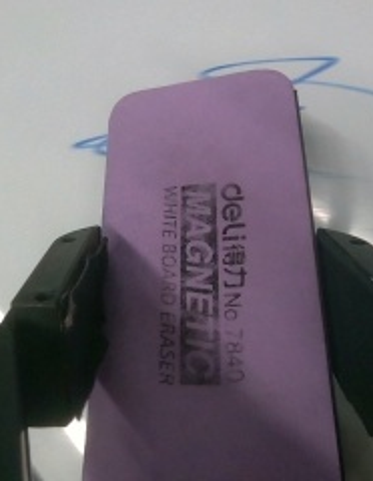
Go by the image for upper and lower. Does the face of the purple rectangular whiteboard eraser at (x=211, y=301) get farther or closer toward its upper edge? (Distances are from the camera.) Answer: Farther.
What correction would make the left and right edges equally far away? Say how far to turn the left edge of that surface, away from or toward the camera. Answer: Turn it 9° toward the camera.
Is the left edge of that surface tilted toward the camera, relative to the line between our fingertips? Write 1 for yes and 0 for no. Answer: 0
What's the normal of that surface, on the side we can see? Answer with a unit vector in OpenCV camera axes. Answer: (-0.21, -0.31, -0.93)
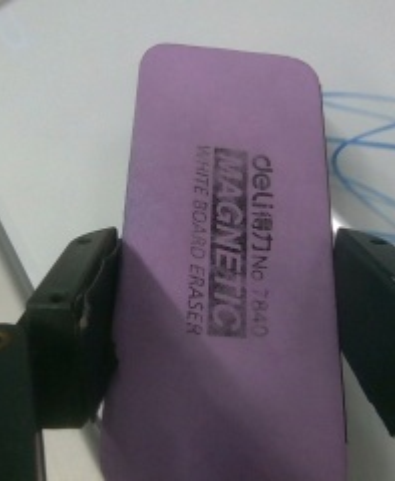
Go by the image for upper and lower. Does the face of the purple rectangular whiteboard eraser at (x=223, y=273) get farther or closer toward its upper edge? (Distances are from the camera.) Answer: Farther.
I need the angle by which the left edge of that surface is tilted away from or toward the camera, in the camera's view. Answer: 7° toward the camera.
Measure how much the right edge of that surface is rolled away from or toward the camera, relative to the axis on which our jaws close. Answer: 1° away from the camera.
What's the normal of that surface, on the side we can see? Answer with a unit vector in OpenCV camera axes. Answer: (0.06, -0.30, -0.95)
